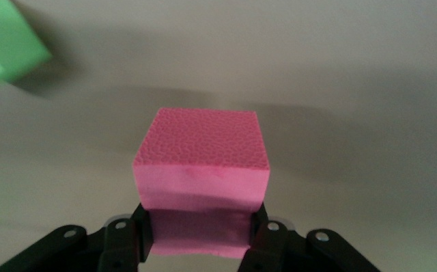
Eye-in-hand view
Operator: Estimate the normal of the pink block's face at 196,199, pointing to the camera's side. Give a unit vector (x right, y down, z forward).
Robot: [-0.02, 0.51, -0.86]
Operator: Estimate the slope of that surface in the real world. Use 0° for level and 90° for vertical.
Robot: 5 degrees
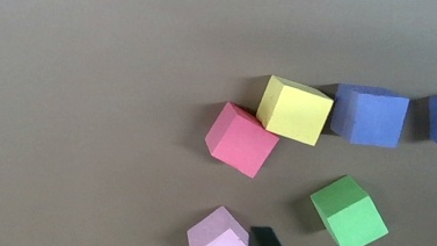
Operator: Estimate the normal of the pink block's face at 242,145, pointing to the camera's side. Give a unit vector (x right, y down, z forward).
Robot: [0.15, 0.29, -0.95]
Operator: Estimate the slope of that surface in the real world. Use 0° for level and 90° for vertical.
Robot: 1 degree
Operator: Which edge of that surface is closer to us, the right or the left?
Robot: The left edge
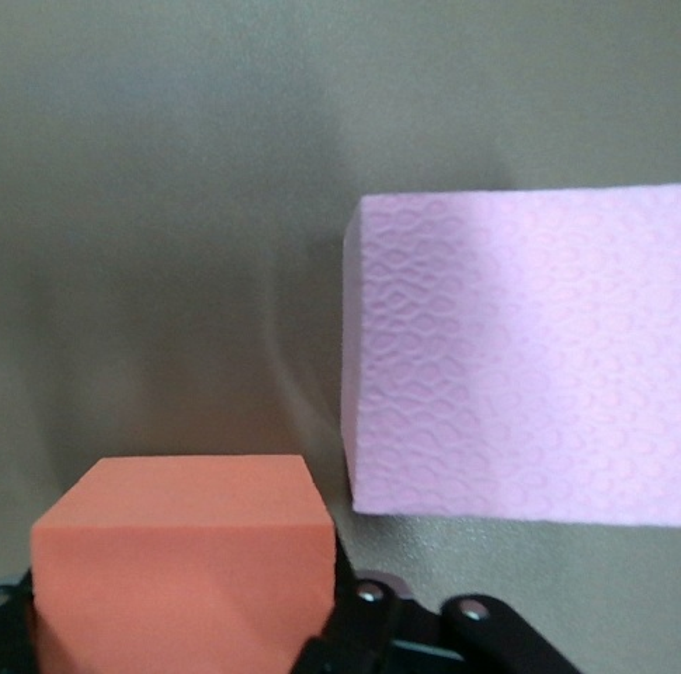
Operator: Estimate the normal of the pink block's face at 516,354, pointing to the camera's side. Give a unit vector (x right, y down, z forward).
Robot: [0.06, 0.01, -1.00]
